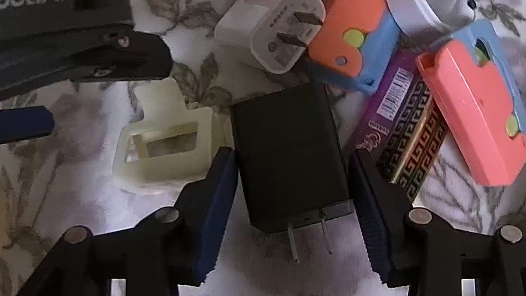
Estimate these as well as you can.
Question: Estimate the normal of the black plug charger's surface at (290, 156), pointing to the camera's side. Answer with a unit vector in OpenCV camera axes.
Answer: (-0.32, -0.32, -0.89)

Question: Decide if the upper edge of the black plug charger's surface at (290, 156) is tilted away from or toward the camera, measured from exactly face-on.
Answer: Away.

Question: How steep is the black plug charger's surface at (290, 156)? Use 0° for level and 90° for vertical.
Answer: 9°.

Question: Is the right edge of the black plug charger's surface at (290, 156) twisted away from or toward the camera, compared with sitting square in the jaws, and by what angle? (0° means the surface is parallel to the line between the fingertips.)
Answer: Toward by 15°.

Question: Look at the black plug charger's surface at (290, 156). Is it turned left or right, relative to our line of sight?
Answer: Left.

